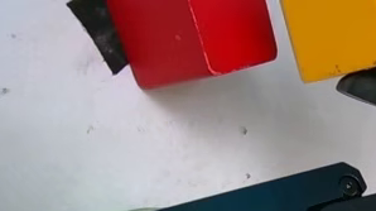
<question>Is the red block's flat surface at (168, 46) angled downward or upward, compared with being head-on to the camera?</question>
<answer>down</answer>
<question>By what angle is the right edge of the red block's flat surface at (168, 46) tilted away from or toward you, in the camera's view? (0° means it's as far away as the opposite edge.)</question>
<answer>toward by 46 degrees</answer>
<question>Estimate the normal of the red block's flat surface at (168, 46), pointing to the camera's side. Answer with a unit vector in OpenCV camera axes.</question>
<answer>x=-0.69, y=0.27, z=-0.67</answer>
